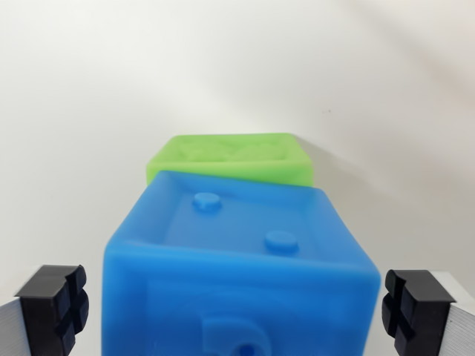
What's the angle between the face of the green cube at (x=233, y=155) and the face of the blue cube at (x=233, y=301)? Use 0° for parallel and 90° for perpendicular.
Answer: 88 deg.
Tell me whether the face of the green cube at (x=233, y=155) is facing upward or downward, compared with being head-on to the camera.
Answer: Up.
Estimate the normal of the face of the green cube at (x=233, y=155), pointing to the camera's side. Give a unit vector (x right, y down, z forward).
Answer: [-0.02, -0.95, -0.31]
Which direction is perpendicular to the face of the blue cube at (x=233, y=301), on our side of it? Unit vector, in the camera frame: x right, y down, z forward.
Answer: [0.01, 0.28, -0.96]
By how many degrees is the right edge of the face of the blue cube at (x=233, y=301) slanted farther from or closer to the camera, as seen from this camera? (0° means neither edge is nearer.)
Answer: 0 deg.
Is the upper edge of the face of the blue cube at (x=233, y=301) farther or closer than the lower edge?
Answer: Closer.
